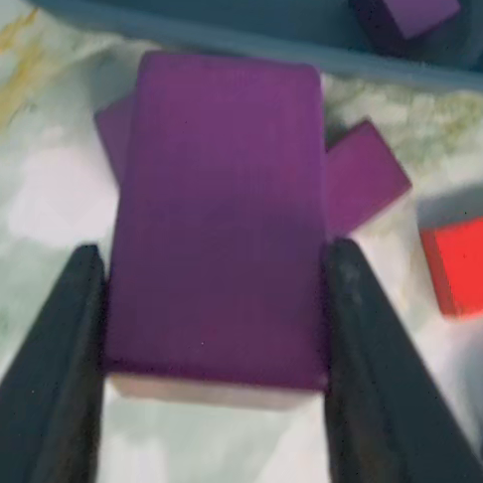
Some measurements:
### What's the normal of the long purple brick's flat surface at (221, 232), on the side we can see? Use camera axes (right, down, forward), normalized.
(0.06, -0.26, -0.96)

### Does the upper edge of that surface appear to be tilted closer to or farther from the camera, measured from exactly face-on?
Farther from the camera

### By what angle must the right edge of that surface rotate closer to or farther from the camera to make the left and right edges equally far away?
Turn it 2° closer to the camera

